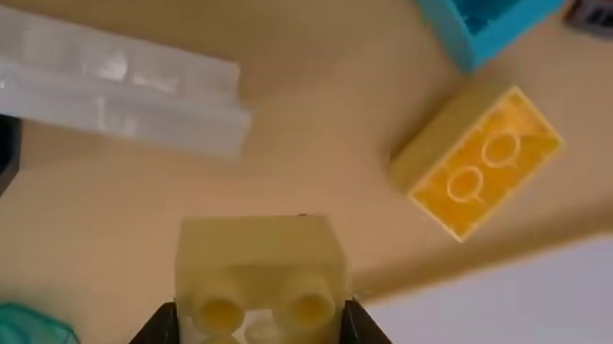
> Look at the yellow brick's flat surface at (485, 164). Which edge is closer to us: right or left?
left
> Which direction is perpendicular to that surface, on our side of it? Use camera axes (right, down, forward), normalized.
[0.21, 0.35, -0.91]
